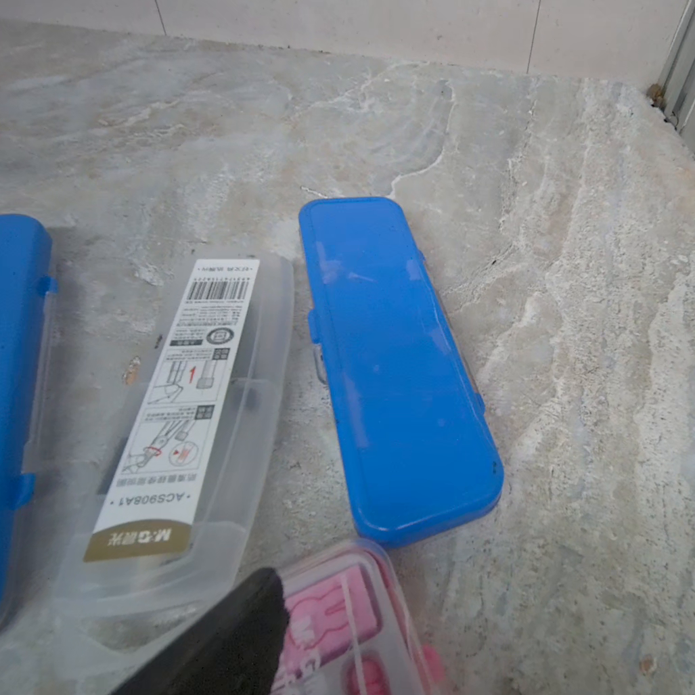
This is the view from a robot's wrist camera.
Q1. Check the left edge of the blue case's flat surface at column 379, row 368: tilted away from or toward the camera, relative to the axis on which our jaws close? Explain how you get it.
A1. Normal (right, down, forward): x=-0.10, y=-0.63, z=-0.77
Line between the fingertips: x=0.95, y=0.01, z=-0.32
Result: toward the camera

